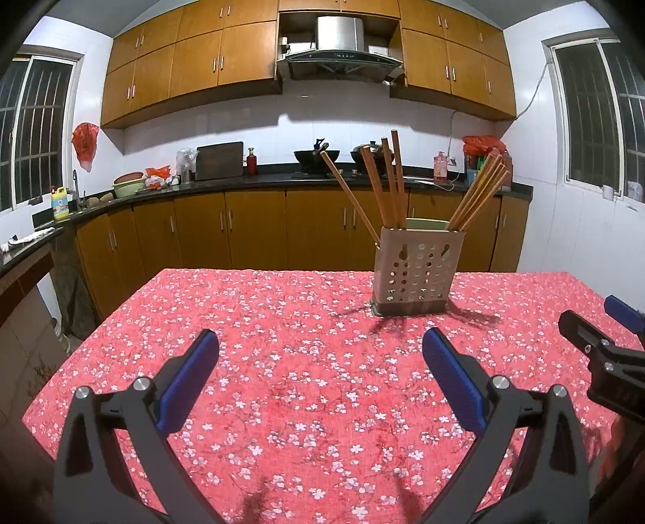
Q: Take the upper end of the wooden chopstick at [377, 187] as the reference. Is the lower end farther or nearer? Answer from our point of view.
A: farther
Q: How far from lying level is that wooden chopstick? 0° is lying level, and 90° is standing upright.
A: 58 degrees
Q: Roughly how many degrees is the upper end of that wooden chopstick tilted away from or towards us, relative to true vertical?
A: 28 degrees towards us
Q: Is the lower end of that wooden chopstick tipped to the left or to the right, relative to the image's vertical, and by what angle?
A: 16 degrees to the right
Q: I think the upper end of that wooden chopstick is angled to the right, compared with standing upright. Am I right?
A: no
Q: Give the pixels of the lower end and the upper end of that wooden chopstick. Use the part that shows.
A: [388, 228] and [364, 146]
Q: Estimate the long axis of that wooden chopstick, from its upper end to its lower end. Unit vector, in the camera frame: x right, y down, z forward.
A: x=0.35, y=0.63, z=0.69
